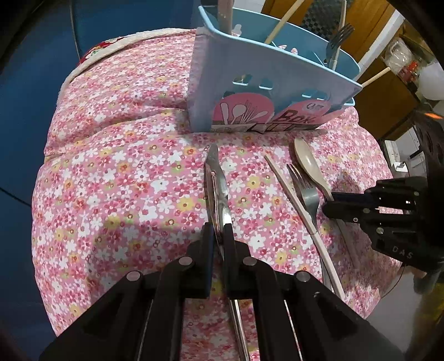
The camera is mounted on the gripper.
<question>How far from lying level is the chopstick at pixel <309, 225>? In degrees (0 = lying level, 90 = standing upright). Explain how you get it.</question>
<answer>Ends: upper <264, 153>; lower <344, 300>
Axis, lower to upper (right, down, forward): [-0.47, -0.83, 0.30]
Up: [0.20, -0.39, -0.90]
Result: 3 deg</answer>
